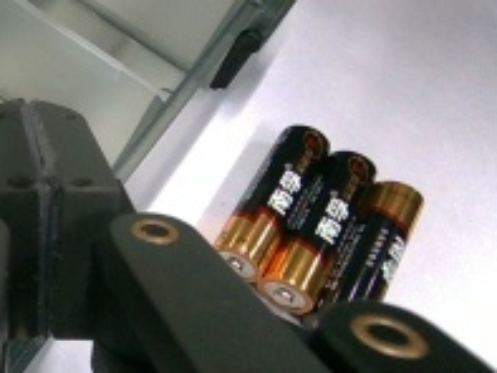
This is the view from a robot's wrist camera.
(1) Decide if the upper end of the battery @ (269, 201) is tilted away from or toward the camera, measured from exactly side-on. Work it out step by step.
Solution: Ends: upper (312, 128); lower (229, 271)
Axis, lower to upper (right, down, forward): [0.40, -0.72, 0.57]
Result: away
